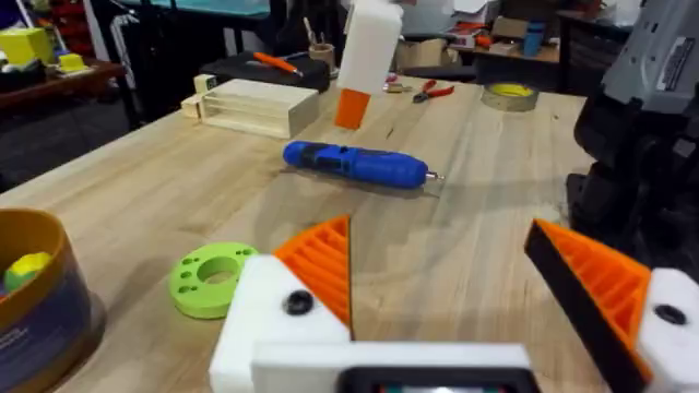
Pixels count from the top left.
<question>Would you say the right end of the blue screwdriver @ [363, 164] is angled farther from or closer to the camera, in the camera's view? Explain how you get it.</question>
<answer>Ends: right [442, 179]; left [283, 149]
Axis, left to right (right, down, forward): (0.92, 0.20, -0.34)
Result: Closer.</answer>
